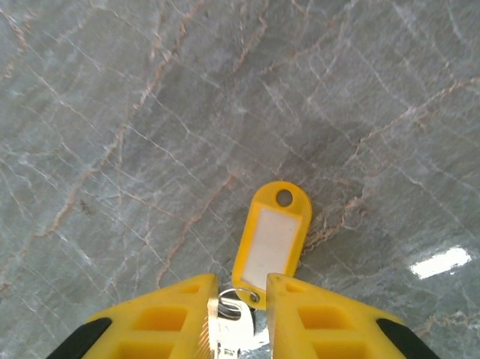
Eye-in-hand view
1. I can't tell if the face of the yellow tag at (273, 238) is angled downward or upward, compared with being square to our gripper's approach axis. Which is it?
Up.
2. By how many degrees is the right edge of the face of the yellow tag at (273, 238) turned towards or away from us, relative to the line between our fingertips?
18 deg towards.
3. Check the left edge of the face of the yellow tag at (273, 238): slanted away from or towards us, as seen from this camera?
Away.
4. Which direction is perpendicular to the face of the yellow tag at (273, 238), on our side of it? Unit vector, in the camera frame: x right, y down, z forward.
x=-0.32, y=0.04, z=-0.95
